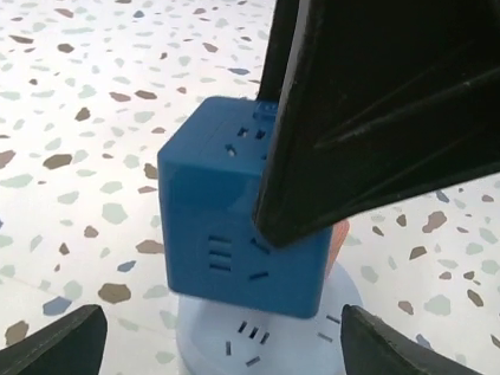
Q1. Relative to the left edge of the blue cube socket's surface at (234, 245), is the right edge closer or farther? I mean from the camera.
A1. Closer.

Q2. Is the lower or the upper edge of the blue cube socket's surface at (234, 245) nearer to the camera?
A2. Upper.

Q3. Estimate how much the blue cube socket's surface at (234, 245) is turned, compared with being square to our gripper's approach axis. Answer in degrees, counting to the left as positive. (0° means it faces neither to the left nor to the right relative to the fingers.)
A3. 13

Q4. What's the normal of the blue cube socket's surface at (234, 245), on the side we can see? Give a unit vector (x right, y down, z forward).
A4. [-0.20, 0.43, -0.88]

